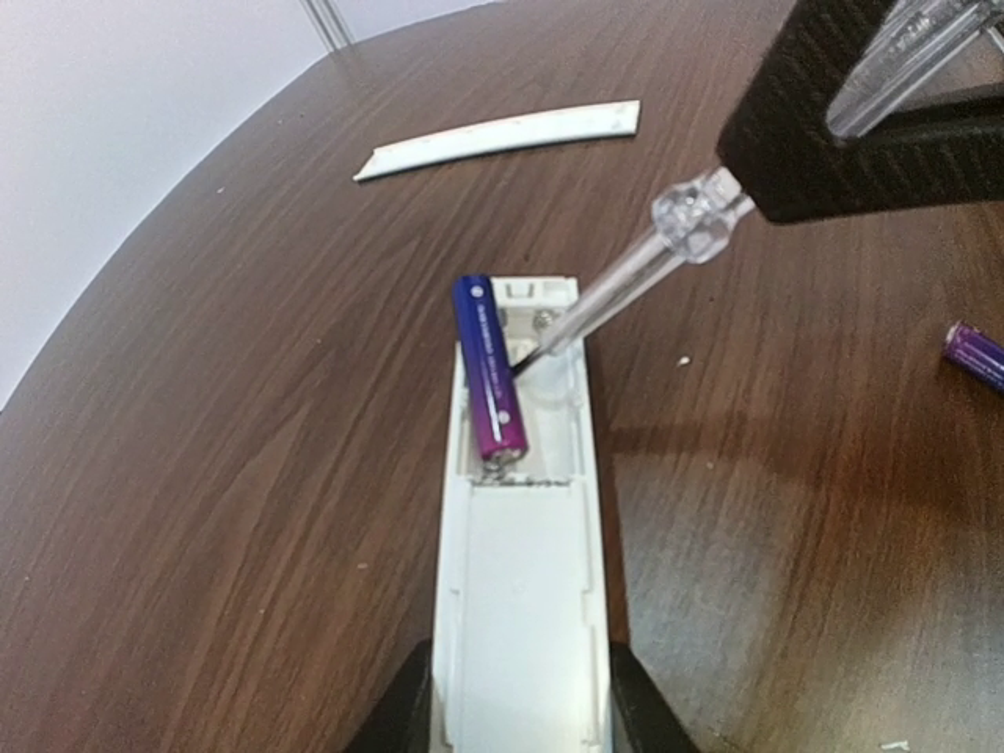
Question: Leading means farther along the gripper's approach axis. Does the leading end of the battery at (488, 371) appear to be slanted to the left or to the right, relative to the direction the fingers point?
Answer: To the left

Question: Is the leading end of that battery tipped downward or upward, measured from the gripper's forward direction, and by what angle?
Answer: Upward by 35°

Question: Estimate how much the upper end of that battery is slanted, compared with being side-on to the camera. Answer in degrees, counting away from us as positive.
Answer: 35

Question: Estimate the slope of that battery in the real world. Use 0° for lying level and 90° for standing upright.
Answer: 8°

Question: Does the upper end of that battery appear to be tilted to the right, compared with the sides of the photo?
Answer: No

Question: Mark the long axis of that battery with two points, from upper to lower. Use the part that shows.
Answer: (468, 275) and (508, 467)

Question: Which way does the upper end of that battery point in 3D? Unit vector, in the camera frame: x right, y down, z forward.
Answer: [-0.18, -0.82, 0.54]

